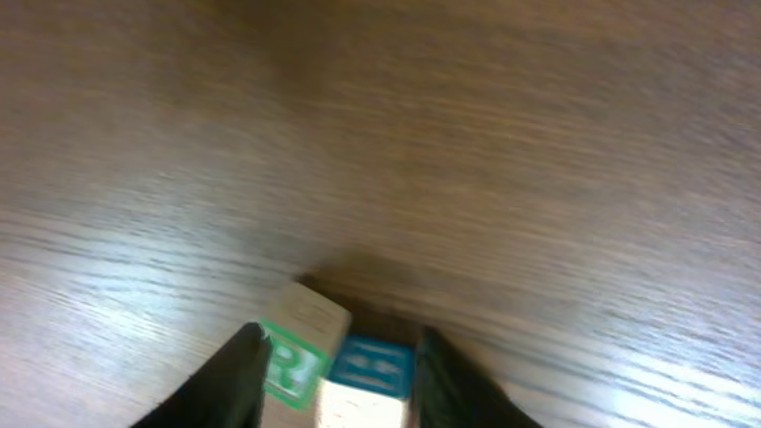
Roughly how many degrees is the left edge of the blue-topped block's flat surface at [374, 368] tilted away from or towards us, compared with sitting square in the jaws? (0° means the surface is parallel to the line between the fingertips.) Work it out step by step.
Normal (right, down, forward): x=0.14, y=-0.92, z=-0.36
Line between the fingertips: x=1.00, y=0.00, z=0.10
Result: 6 deg towards
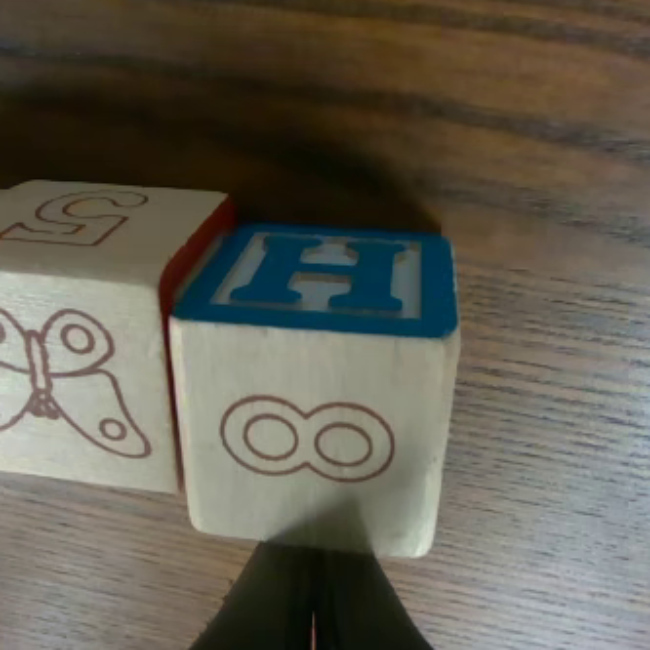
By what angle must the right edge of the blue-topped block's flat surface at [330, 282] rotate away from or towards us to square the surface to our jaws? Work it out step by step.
Normal (right, down, forward): x=0.02, y=-0.86, z=-0.50
Line between the fingertips: x=1.00, y=0.01, z=0.02
Result: turn it 1 deg towards us
